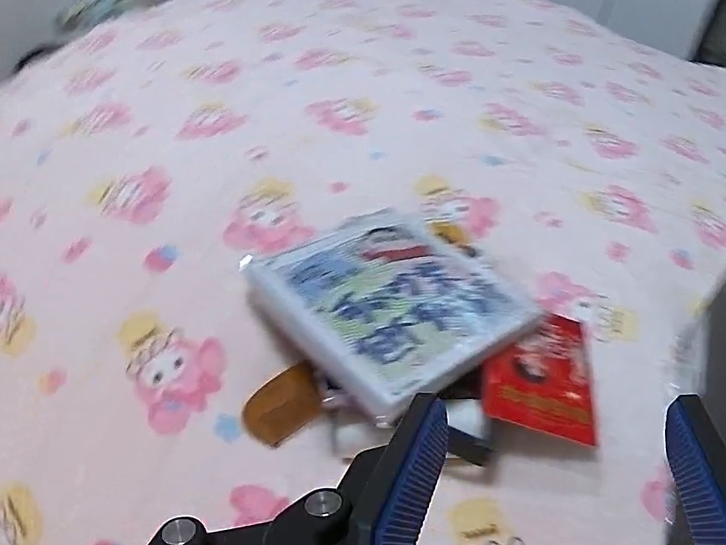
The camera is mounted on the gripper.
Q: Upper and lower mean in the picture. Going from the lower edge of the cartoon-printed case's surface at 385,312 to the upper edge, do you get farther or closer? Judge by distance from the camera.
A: Farther.
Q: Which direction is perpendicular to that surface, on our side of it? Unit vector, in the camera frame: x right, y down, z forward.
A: [0.08, -0.80, -0.60]
